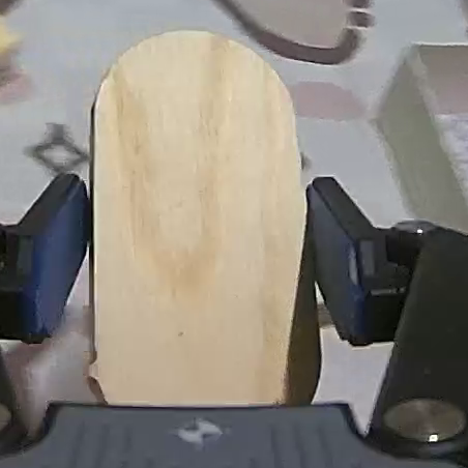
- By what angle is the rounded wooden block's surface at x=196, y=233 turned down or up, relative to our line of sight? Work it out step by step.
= Normal (right, down, forward): [0.16, -0.32, -0.94]
Result: Up by 19°
